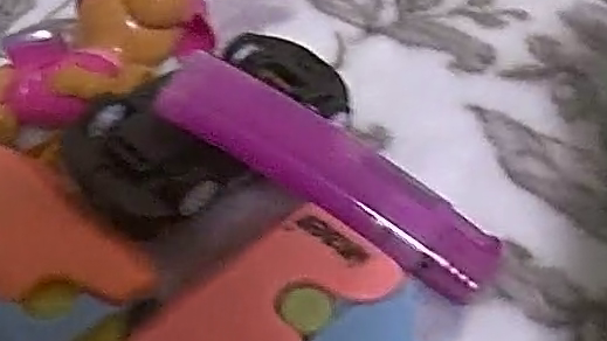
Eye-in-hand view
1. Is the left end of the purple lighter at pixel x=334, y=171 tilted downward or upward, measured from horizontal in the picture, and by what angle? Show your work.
Ends: left x=168, y=72; right x=489, y=284
Result: Up by 33 deg
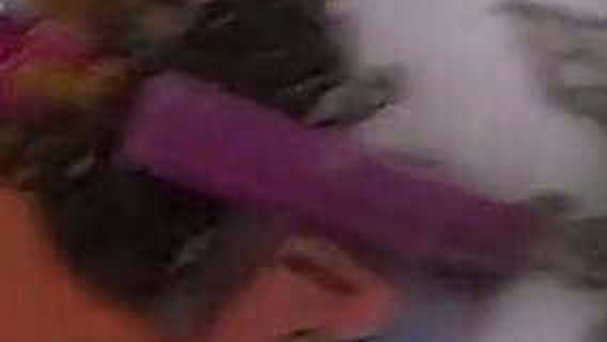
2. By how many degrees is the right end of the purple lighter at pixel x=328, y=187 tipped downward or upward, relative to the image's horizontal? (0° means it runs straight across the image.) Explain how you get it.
Ends: right x=525, y=259; left x=132, y=110
Result: Down by 21 deg
